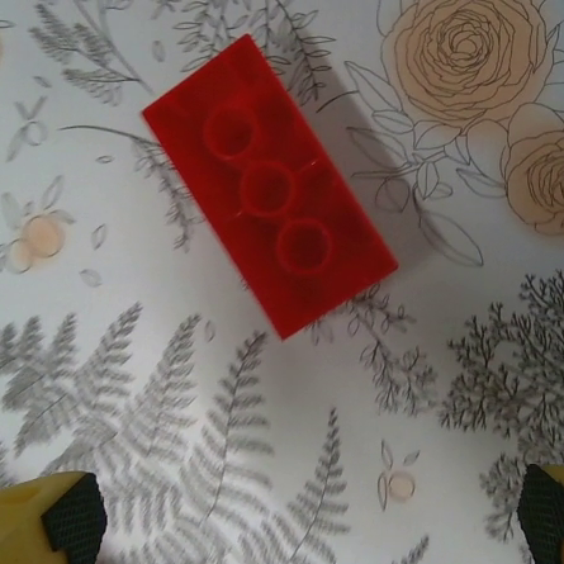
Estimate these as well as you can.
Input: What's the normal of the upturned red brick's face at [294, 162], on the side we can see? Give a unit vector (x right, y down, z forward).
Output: x=-0.19, y=0.02, z=-0.98
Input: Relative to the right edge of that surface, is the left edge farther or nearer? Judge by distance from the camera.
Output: Farther.
